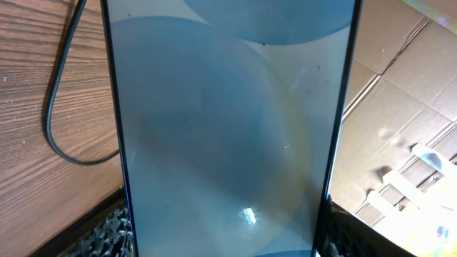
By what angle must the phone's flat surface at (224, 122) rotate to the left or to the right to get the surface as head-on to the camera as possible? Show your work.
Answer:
Normal (right, down, forward): (0.01, 0.30, -0.95)
Result: turn it 1° right
